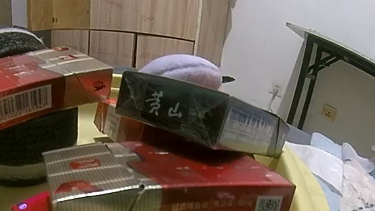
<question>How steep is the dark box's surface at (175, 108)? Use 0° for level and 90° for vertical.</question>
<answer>75°.</answer>
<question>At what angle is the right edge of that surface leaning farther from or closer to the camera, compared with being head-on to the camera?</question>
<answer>26° closer.</answer>
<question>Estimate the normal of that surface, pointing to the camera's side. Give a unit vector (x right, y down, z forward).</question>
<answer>[-0.40, -0.09, -0.91]</answer>
